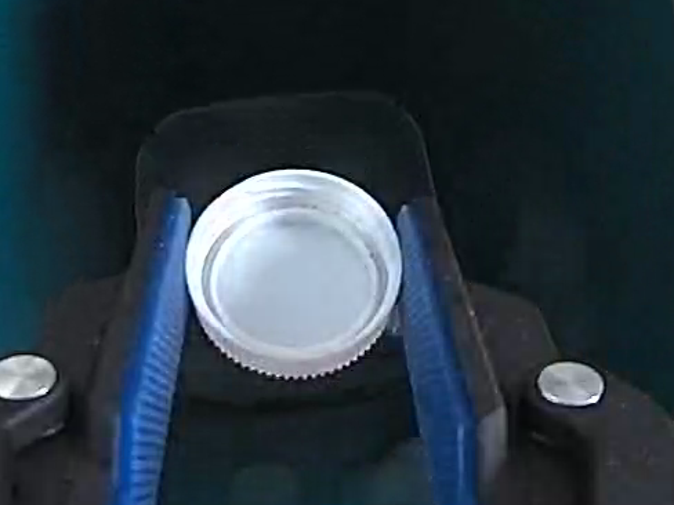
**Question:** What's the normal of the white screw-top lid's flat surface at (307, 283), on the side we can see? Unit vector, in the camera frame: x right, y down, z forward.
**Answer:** [0.26, -0.39, -0.88]

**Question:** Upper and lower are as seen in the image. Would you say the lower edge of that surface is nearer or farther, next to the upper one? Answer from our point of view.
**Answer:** Nearer.

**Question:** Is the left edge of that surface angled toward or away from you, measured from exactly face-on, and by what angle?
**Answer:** 15° toward.

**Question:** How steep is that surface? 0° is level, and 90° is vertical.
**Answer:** 20°.

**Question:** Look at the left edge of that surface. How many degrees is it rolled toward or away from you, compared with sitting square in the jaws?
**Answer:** 12° toward.

